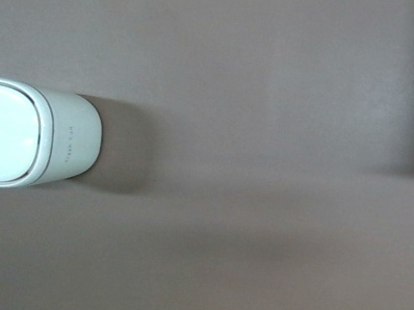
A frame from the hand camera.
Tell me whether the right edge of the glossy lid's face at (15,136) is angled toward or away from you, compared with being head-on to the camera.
Toward.
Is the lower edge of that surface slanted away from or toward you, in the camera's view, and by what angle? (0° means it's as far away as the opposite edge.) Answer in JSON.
{"direction": "none", "degrees": 0}
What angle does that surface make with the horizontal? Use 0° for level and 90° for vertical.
4 deg.
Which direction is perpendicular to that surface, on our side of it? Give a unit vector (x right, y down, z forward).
x=-0.24, y=0.04, z=-0.97
